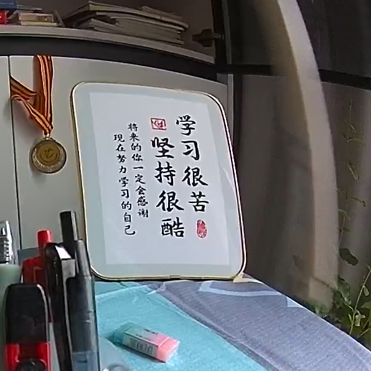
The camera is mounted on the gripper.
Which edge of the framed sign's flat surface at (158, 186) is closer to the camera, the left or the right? left
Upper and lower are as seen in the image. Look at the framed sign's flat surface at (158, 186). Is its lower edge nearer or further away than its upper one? nearer
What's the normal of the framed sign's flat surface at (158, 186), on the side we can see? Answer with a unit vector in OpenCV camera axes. [0.40, -0.29, -0.87]
